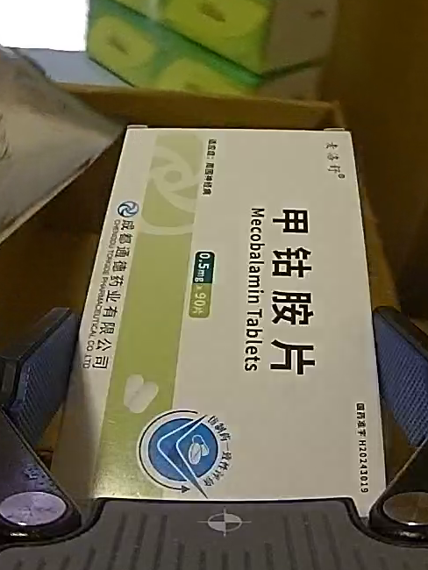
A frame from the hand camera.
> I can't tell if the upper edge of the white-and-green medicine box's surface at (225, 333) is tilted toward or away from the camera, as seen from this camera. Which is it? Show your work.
Normal (right, down, forward): [-0.01, -0.61, -0.79]
Result: away from the camera
